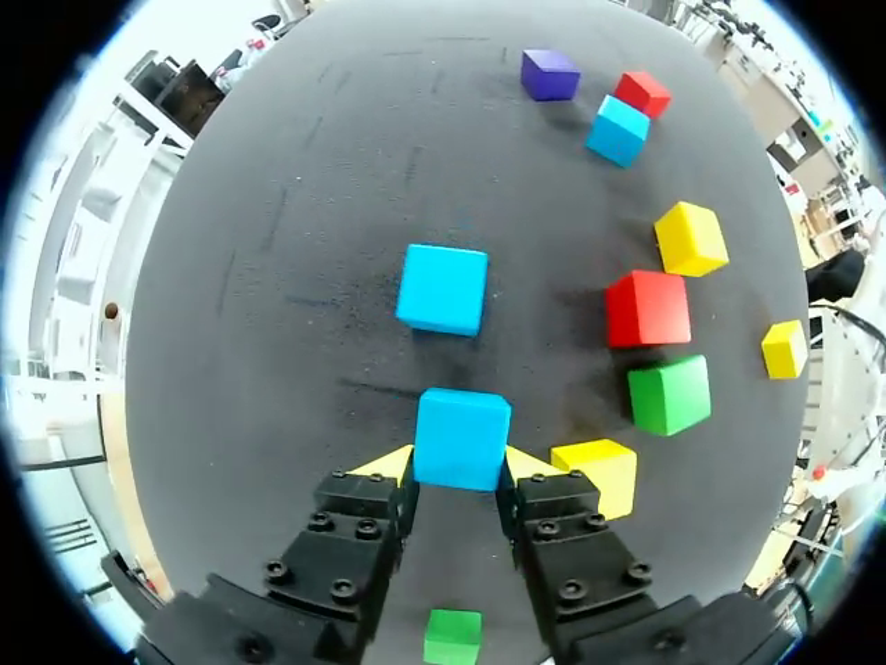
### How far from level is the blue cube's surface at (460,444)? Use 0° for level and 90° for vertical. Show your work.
Normal (right, down, forward): (-0.11, -0.03, -0.99)
Up: (-0.10, -0.11, -0.99)
Result: 5°

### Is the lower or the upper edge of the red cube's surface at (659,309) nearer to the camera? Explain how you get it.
Normal (right, down, forward): (-0.13, -0.13, -0.98)
Result: the lower edge

